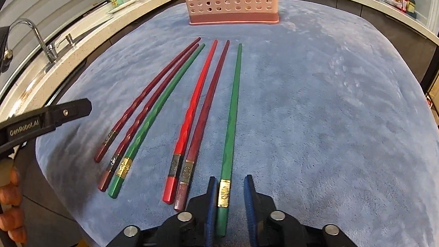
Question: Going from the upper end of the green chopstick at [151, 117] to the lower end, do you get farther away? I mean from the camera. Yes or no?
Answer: No.

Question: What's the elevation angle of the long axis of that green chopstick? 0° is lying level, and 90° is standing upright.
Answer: 1°.

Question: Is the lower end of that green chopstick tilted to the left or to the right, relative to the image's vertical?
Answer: To the left.

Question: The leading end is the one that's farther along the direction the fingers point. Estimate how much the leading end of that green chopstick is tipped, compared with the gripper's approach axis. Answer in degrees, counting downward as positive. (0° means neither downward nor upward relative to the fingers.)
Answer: -42

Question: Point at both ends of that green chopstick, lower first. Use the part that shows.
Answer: [111, 197] and [204, 43]

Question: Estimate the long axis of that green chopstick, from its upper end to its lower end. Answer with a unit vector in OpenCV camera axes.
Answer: [-0.29, 0.77, -0.57]

